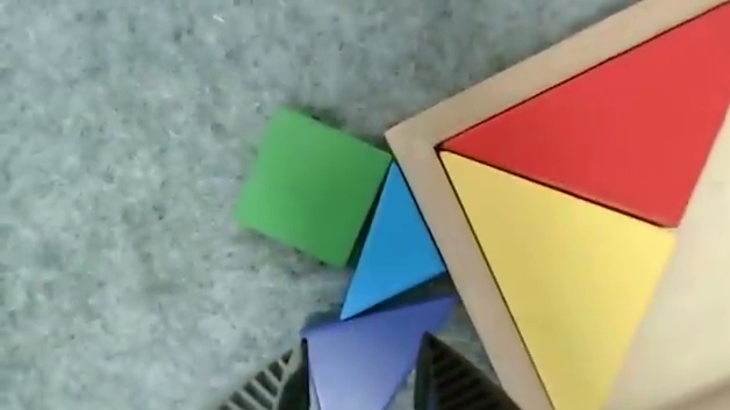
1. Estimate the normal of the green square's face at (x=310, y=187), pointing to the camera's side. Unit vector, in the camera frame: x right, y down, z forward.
x=-0.05, y=-0.01, z=-1.00
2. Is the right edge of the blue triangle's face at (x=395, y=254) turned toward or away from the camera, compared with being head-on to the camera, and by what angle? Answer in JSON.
{"direction": "none", "degrees": 0}
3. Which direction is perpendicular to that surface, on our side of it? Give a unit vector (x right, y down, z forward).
x=-0.06, y=-0.03, z=-1.00
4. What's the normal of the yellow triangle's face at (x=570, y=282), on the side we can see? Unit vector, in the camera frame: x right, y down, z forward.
x=-0.06, y=-0.01, z=-1.00
